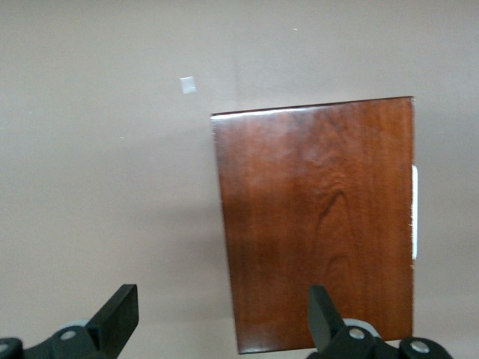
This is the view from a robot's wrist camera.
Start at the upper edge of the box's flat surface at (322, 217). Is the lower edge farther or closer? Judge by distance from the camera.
farther
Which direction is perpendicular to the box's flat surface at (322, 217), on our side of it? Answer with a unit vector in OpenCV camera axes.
(0.01, 0.14, -0.99)
